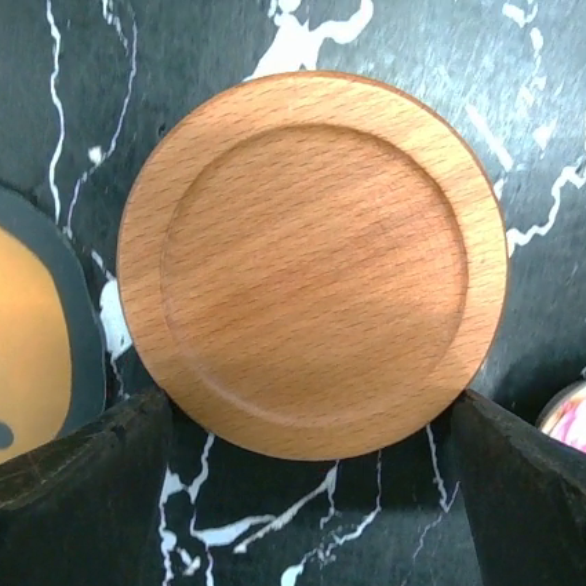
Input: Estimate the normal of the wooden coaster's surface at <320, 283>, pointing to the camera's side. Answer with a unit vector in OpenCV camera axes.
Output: [-0.08, 0.25, -0.97]
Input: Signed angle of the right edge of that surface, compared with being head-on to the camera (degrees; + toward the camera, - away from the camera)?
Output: 2
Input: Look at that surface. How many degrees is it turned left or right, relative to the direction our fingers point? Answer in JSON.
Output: {"direction": "left", "degrees": 3}
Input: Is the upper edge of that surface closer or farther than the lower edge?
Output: Closer.
